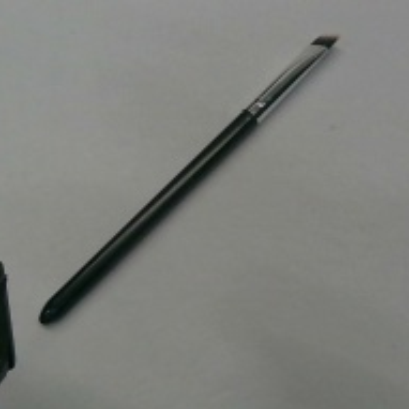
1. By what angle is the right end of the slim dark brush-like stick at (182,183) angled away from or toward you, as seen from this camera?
17° away from me.
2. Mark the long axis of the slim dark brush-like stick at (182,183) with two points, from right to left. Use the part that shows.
(334,34) and (41,322)
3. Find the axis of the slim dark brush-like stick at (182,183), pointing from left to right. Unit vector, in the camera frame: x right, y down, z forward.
(0.68, -0.68, 0.25)
